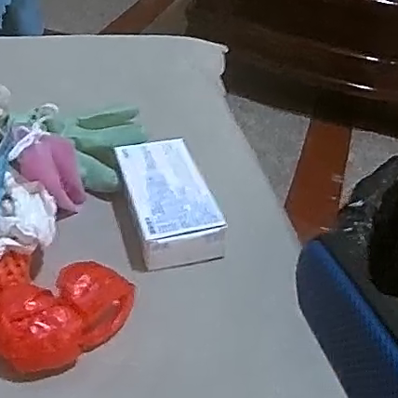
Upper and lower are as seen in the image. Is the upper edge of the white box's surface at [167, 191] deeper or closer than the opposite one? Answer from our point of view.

Deeper.

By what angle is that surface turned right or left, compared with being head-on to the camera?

3° right.

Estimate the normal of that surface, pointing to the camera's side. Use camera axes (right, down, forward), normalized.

(0.07, -0.74, -0.67)

